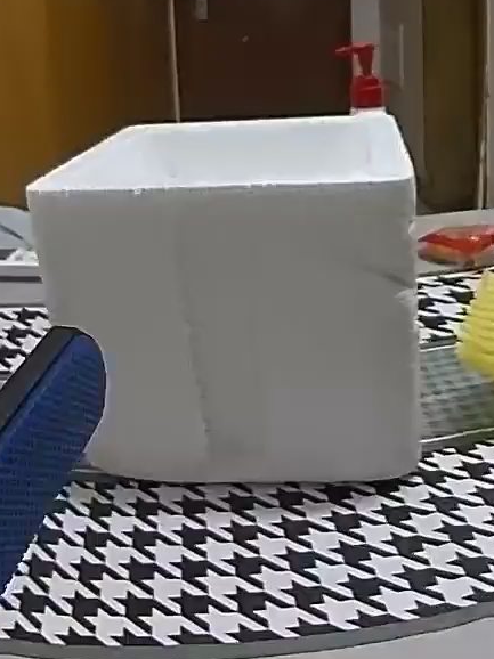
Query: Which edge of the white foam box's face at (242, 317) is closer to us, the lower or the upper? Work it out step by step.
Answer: Normal (right, down, forward): x=-0.15, y=0.45, z=-0.88
Result: upper
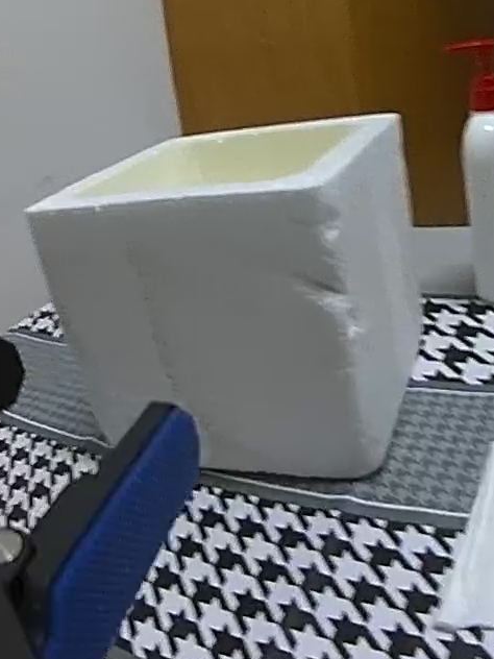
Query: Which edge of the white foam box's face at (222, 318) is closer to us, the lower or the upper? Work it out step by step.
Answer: Normal (right, down, forward): x=-0.37, y=0.48, z=-0.80
Result: upper
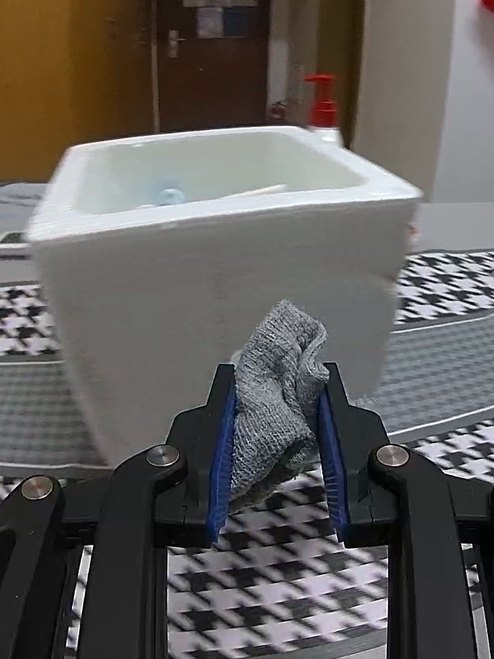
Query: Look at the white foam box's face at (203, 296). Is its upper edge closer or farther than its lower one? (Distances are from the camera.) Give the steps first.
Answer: Normal (right, down, forward): x=0.28, y=0.59, z=-0.75
Result: closer
